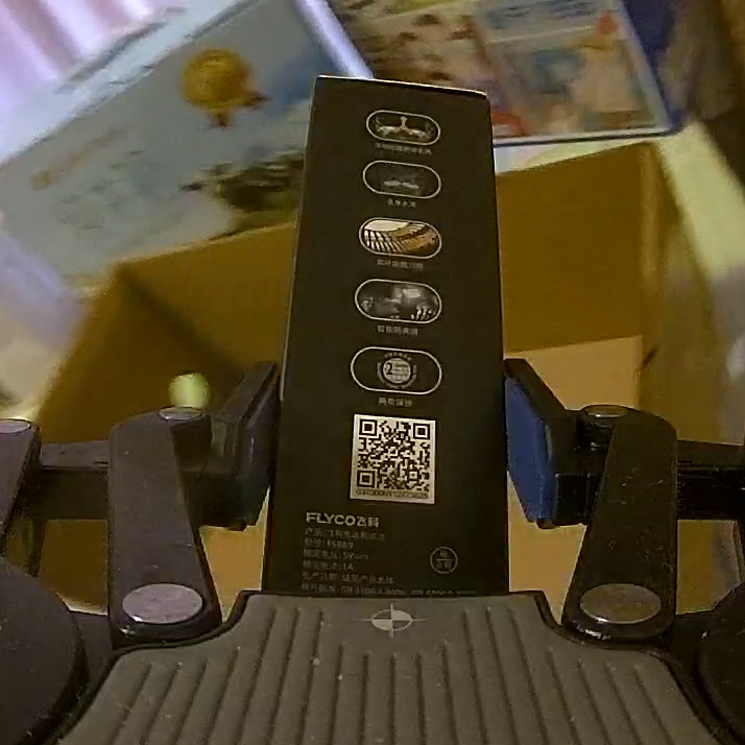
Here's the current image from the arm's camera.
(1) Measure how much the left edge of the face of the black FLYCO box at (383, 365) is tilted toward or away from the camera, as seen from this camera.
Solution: Toward by 8 deg
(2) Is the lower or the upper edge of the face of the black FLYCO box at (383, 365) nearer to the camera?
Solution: Lower
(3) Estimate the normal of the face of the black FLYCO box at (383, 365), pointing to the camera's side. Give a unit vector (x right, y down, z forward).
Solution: (0.11, -0.35, -0.93)
